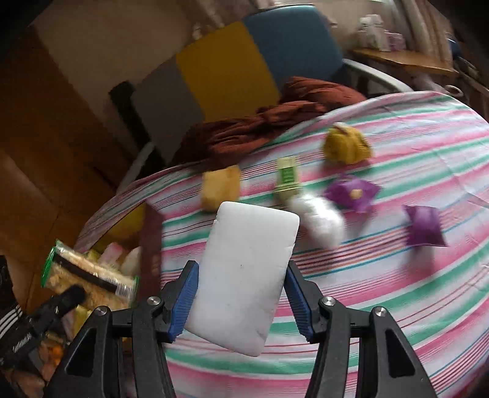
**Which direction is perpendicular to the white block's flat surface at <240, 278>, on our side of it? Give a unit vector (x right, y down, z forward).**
[-0.20, -0.44, -0.88]

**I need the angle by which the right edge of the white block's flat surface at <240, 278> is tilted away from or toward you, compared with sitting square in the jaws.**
13° toward

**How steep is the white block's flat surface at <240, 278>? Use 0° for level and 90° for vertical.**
20°

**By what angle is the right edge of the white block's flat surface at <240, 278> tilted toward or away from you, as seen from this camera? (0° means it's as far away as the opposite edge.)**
12° toward

